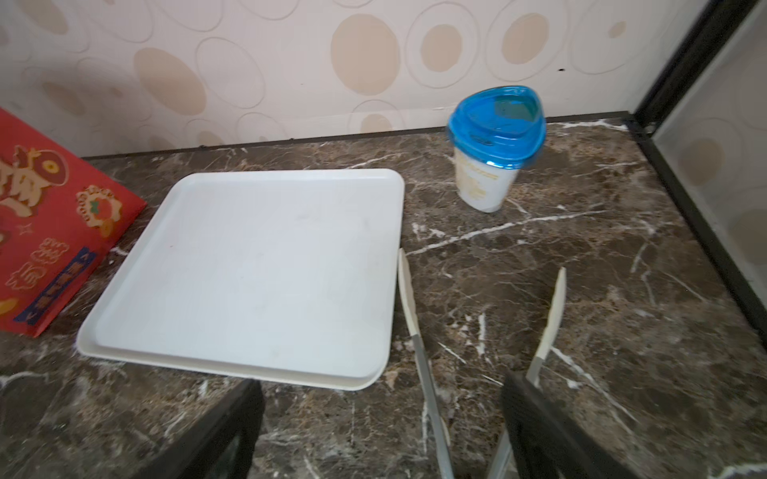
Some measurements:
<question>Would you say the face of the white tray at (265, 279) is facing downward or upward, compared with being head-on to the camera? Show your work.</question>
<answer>Normal (right, down, forward): x=-0.14, y=-0.53, z=-0.84
Result: upward</answer>
